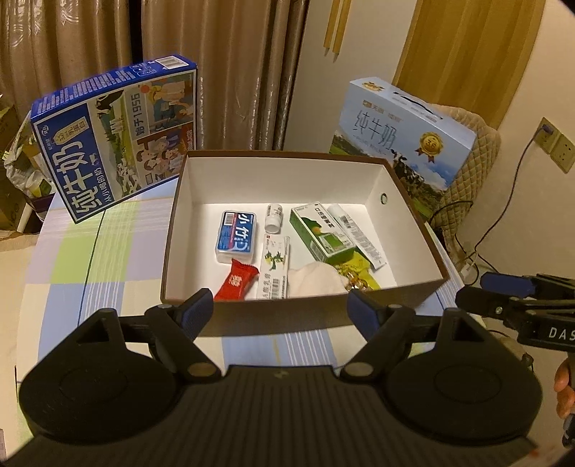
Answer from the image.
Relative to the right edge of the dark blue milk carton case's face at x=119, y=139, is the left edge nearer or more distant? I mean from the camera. nearer
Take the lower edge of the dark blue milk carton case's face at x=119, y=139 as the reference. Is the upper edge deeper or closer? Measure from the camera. closer
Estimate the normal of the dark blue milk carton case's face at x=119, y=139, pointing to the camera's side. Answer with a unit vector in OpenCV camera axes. (0.65, 0.66, -0.37)
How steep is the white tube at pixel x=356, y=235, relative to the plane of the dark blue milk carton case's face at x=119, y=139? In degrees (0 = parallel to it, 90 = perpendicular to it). 83°
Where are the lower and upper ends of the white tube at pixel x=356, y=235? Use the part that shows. x=382, y=266 and x=330, y=205
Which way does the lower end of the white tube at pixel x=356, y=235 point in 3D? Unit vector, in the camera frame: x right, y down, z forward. (0.59, 0.75, -0.30)
